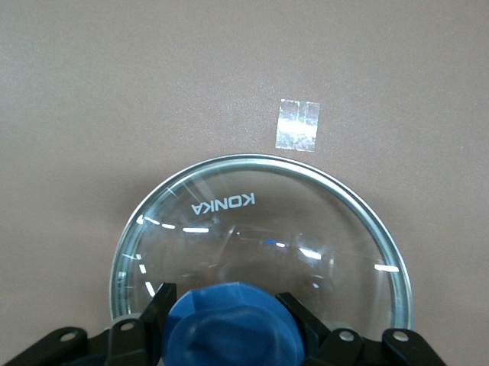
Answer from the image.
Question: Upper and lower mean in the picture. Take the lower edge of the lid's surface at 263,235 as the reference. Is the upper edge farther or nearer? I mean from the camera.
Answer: nearer

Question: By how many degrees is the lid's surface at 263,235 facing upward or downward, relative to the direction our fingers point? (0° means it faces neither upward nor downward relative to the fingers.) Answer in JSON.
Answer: {"direction": "down", "degrees": 3}

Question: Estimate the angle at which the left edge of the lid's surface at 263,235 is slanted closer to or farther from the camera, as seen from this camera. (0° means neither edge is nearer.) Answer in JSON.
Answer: {"direction": "closer", "degrees": 4}

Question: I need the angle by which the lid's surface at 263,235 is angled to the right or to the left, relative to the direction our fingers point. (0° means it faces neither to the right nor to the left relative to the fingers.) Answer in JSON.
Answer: {"direction": "none", "degrees": 0}

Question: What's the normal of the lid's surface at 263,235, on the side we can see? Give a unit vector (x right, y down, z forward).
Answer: (0.00, 0.12, -0.99)

